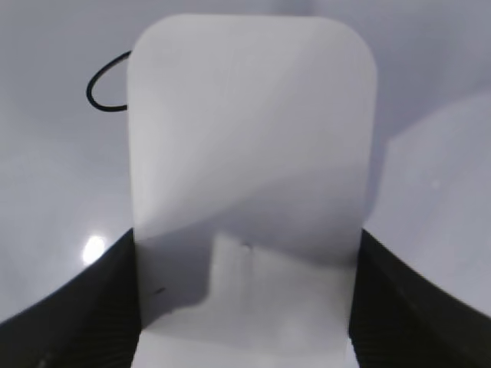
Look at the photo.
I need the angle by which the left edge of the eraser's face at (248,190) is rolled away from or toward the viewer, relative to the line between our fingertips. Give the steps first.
Normal (right, down, forward): x=-0.01, y=0.29, z=-0.96
Line between the fingertips: x=1.00, y=-0.01, z=0.02
Result: Away from the viewer by 2°
